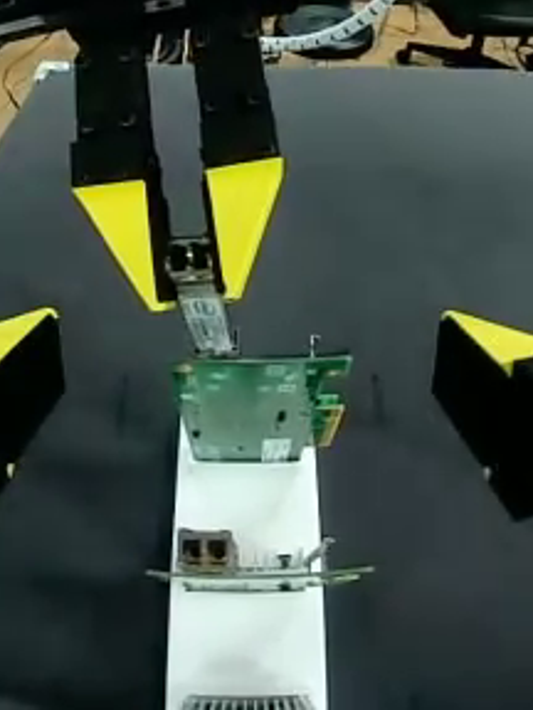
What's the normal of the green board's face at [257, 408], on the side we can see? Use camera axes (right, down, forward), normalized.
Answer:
(0.01, 0.88, -0.47)
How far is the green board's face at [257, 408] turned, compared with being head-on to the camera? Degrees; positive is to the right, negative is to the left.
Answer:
0
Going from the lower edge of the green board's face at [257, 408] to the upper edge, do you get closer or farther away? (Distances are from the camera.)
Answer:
Closer
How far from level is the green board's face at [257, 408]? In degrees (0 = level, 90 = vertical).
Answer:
90 degrees
